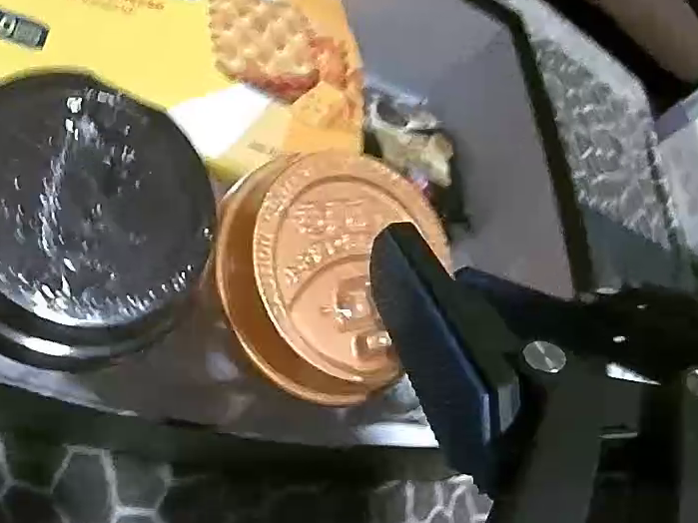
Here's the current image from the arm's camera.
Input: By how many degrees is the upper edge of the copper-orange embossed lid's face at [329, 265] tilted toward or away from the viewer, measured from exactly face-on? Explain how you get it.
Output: Normal (right, down, forward): x=0.56, y=-0.25, z=-0.79
Result: 16 deg away.
